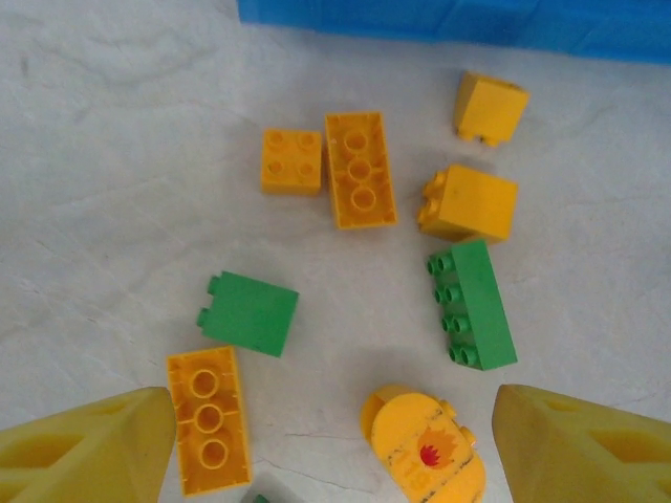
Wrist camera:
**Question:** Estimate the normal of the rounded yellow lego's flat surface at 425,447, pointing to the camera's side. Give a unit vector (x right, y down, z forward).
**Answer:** x=0.10, y=-0.19, z=-0.98

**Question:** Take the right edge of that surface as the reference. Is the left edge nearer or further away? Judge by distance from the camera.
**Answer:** nearer

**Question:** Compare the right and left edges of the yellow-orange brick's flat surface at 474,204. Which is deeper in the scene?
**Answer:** the right edge

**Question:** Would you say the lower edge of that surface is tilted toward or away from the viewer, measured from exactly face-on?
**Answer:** toward the viewer

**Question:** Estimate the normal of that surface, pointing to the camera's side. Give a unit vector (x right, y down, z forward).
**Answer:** x=0.09, y=-0.16, z=-0.98

